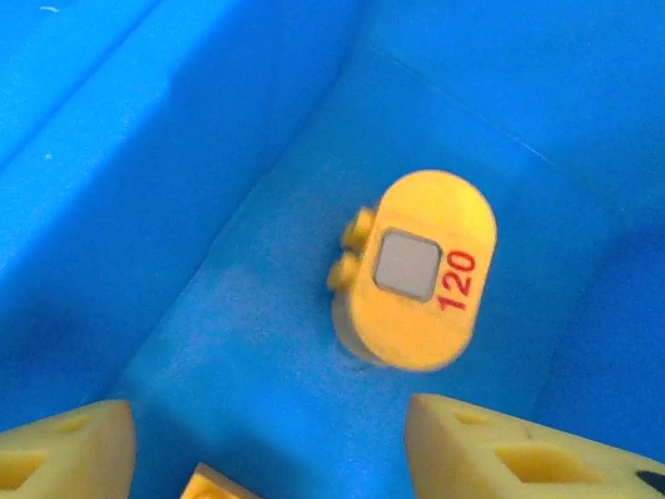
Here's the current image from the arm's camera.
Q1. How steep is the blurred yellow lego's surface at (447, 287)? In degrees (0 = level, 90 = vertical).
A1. 2°

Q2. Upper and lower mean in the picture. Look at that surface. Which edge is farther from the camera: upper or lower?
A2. the upper edge

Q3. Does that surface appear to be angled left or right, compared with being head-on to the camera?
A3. right

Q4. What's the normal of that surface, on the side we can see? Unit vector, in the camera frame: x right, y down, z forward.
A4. (0.17, -0.21, -0.96)

